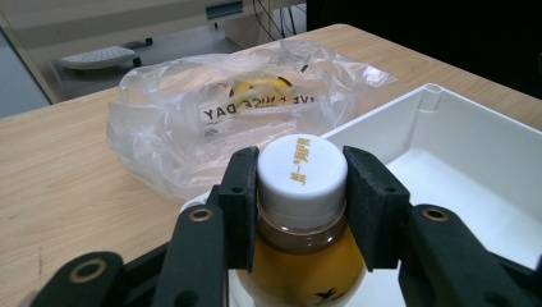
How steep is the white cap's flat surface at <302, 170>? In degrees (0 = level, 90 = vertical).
3 degrees

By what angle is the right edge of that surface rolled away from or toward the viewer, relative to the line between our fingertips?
1 degree toward

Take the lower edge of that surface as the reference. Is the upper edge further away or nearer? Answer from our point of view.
further away

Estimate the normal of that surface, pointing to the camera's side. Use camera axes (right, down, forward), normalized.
x=-0.03, y=-0.76, z=-0.65

